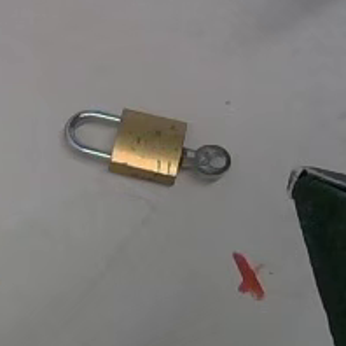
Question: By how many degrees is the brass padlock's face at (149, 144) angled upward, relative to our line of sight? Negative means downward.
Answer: 37

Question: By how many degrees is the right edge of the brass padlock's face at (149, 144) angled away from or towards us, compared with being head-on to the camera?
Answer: Away from us by 7°.

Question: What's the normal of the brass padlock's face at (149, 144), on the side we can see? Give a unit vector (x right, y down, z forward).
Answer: x=0.12, y=-0.56, z=-0.82

